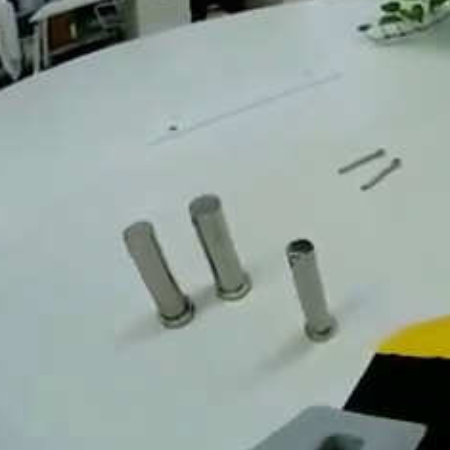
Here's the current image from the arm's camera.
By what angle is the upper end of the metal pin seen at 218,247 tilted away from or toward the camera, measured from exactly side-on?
toward by 39 deg
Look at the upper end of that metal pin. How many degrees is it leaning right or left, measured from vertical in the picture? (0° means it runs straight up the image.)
left by 21 deg
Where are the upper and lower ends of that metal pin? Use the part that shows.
200,196 and 239,298
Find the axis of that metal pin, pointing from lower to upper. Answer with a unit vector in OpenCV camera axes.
x=-0.26, y=-0.77, z=-0.58
